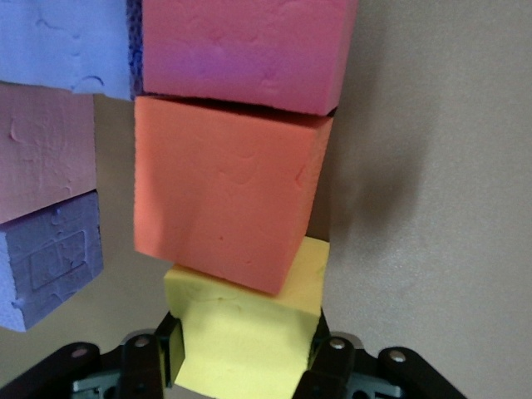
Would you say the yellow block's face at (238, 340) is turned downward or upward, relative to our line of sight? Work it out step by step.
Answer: Normal (right, down, forward): (-0.23, 0.31, -0.92)
Result: down
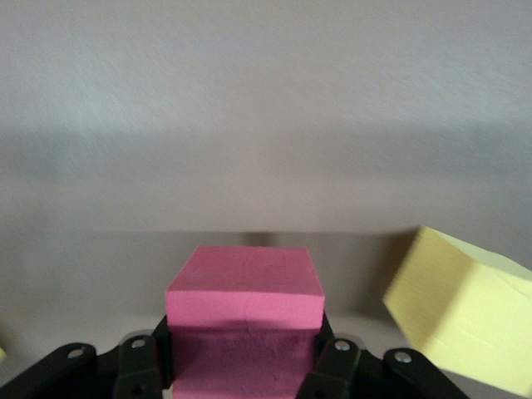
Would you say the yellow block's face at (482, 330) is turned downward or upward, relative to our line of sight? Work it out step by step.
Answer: Normal (right, down, forward): (-0.04, 0.23, -0.97)
Result: down
